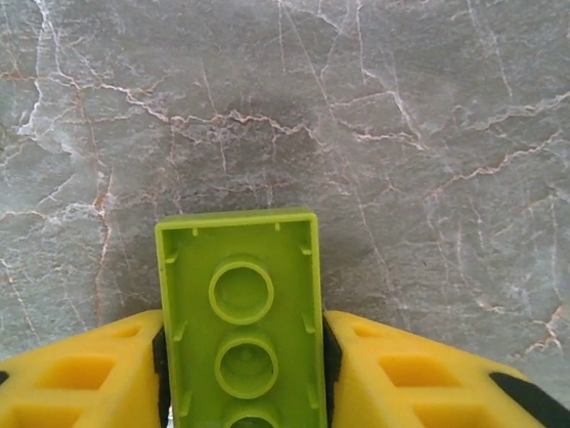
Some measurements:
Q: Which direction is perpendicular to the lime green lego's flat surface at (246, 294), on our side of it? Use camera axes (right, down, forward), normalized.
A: [0.09, 0.13, -0.99]
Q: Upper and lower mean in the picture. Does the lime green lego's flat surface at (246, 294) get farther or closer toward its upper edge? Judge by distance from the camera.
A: closer
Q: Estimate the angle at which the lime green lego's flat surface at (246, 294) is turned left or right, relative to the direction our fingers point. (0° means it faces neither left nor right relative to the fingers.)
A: 0 deg
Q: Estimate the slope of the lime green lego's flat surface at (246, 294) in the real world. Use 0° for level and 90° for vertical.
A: 2 deg
